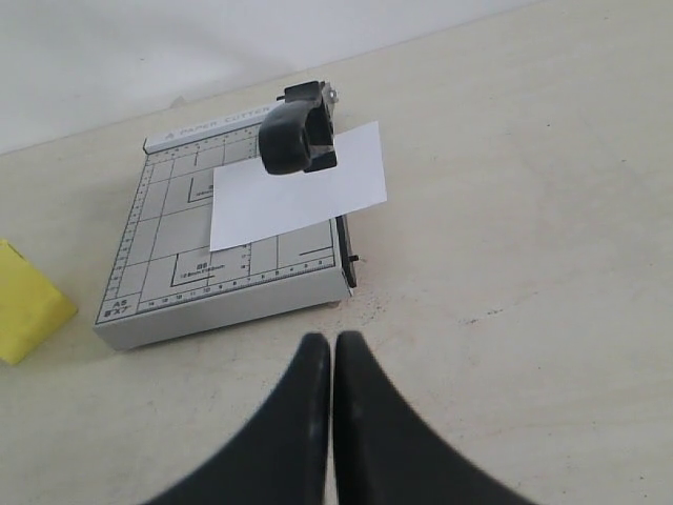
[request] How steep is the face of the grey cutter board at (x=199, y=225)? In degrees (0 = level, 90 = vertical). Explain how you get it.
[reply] Normal (right, down, forward): x=-0.26, y=-0.65, z=-0.71
Up: x=-0.26, y=-0.65, z=-0.71
Result: 0°.
